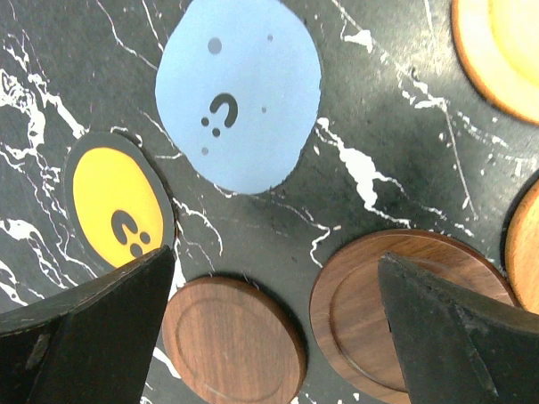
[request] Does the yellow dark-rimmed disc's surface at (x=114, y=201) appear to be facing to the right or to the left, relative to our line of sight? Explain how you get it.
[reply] Normal (right, down, forward): [-0.37, 0.25, -0.89]
Result: Left.
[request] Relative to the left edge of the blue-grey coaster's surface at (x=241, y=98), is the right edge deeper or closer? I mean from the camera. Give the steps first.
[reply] Normal (right, down, forward): [-0.37, 0.23, -0.90]
Result: Closer.
